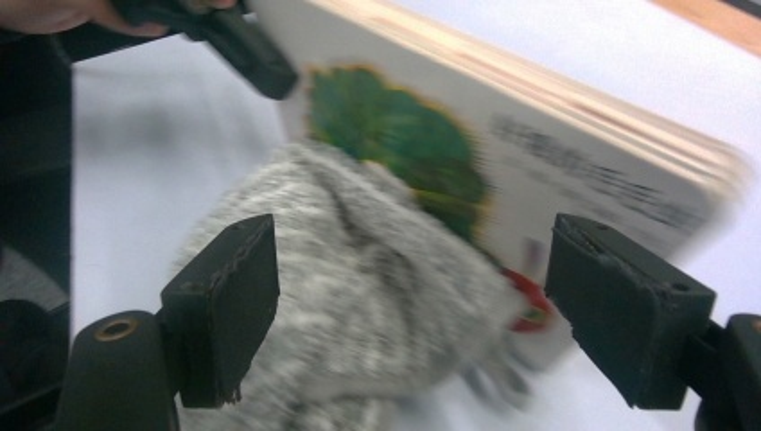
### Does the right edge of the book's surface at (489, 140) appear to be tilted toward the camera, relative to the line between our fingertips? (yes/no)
Yes.

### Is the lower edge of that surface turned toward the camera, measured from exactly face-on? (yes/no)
No.

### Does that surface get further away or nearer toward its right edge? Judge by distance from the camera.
Nearer.

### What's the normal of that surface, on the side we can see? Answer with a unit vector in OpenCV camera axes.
x=-0.67, y=0.56, z=-0.49

